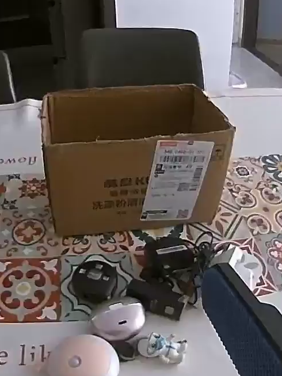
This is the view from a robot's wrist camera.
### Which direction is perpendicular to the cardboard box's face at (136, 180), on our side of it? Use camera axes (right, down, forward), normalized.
(0.19, 0.63, -0.76)

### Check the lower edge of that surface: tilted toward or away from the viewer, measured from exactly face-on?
away

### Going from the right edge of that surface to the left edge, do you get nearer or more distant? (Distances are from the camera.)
nearer

